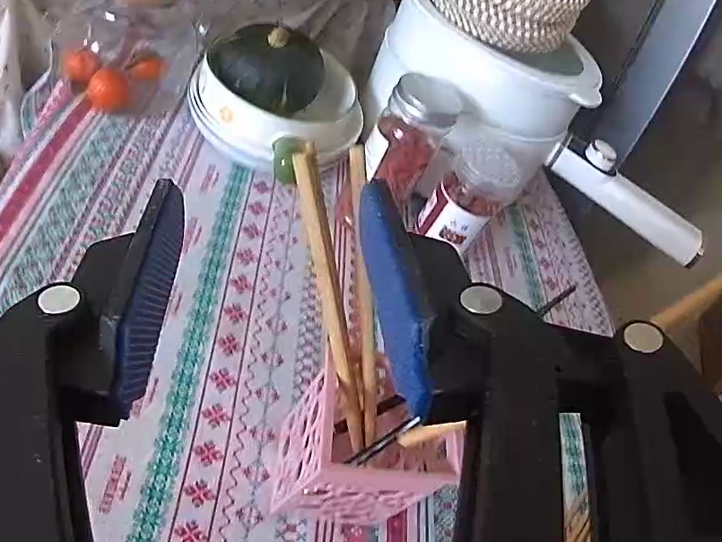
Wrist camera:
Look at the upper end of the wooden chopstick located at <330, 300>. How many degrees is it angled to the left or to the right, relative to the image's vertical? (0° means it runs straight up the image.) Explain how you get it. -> Ends: upper <302, 149>; lower <358, 449>
Result: Left by 11°.
